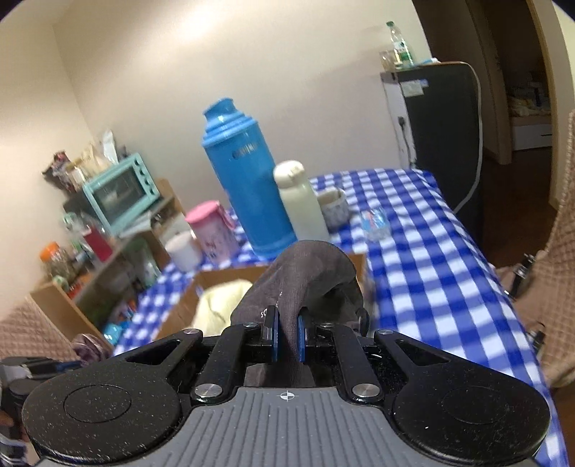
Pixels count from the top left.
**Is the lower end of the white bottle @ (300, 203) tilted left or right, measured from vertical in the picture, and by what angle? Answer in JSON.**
{"direction": "right", "degrees": 20}

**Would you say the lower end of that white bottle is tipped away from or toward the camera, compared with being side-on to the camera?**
away

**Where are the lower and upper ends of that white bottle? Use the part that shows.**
(315, 245) and (284, 161)

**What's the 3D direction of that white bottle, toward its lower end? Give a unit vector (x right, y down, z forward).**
x=0.33, y=0.81, z=0.49

